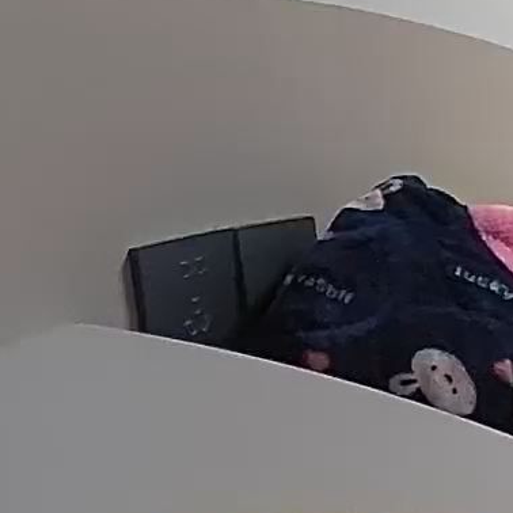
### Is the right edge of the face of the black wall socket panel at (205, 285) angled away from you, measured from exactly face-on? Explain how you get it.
Normal (right, down, forward): x=0.72, y=0.04, z=-0.70
Result: Yes

